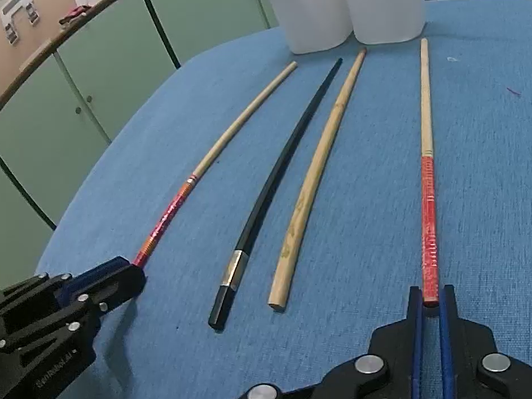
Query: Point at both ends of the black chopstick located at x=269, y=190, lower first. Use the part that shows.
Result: x=214, y=330 and x=342, y=58
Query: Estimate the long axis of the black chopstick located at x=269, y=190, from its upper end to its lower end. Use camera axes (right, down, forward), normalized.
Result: (-0.36, 0.75, -0.55)
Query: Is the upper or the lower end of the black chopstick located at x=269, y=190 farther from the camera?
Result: Upper
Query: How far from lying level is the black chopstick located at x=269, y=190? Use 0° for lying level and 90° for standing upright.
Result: 1 deg
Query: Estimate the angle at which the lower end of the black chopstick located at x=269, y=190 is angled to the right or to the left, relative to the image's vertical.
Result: Left by 25 deg
